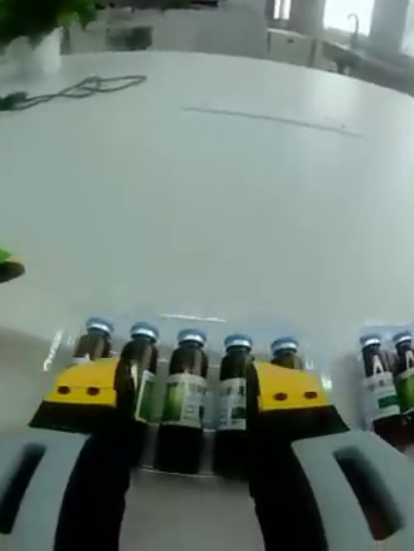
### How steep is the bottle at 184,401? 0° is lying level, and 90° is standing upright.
12°

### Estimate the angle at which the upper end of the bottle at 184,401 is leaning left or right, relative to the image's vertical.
right by 7°

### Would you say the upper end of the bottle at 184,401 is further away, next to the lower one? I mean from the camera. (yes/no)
yes

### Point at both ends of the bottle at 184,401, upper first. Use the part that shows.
193,329 and 176,471

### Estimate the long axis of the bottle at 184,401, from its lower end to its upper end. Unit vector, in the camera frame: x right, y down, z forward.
x=0.05, y=-0.62, z=0.78

